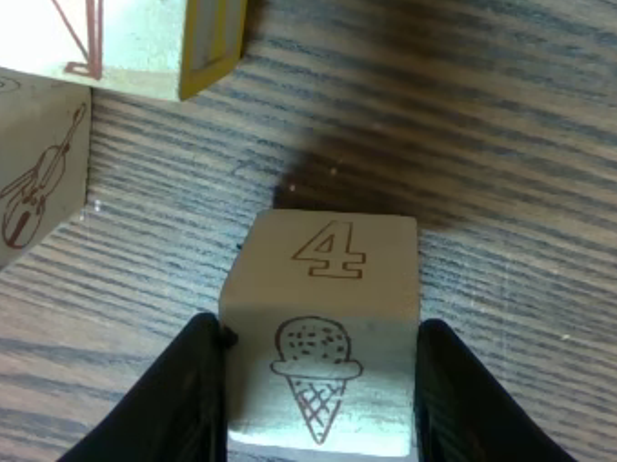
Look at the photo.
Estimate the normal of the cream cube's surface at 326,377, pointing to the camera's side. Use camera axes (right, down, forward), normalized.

(-0.14, 0.44, -0.89)

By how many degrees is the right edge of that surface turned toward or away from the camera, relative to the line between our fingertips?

toward by 5°

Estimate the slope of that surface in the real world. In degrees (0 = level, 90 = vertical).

3°

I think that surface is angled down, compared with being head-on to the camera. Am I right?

yes

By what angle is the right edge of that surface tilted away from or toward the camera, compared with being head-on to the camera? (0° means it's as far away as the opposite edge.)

toward by 8°

